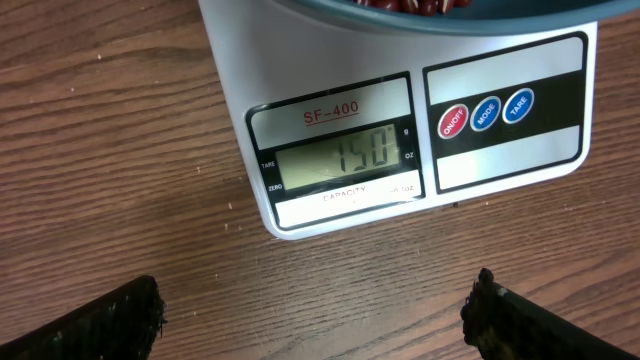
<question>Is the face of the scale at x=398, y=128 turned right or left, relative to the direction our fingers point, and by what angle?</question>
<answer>4° right.</answer>
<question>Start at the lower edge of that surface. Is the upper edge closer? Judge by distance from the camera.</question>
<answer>Yes.</answer>
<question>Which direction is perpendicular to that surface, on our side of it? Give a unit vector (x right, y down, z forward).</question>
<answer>(0.06, 0.30, -0.95)</answer>
